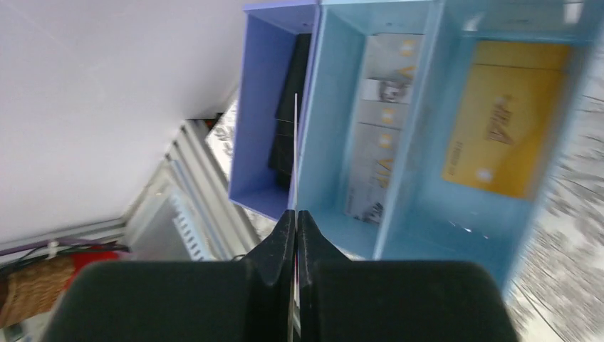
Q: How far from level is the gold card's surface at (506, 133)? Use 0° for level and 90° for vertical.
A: 1 degree
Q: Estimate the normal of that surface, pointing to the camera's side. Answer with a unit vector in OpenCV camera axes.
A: x=-0.52, y=0.10, z=-0.85
